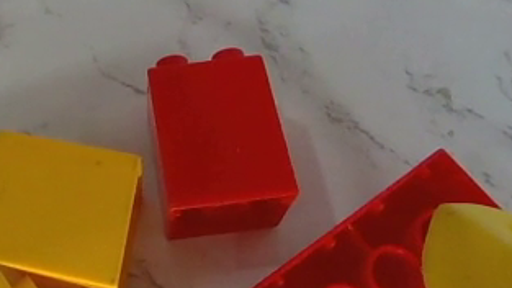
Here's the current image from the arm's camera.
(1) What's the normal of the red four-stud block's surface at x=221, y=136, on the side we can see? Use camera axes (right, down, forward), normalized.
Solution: x=0.14, y=-0.36, z=-0.92
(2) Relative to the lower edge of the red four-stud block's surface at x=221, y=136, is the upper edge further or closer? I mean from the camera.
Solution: further
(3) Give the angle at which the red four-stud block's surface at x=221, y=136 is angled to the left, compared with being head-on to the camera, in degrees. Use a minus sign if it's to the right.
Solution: -6
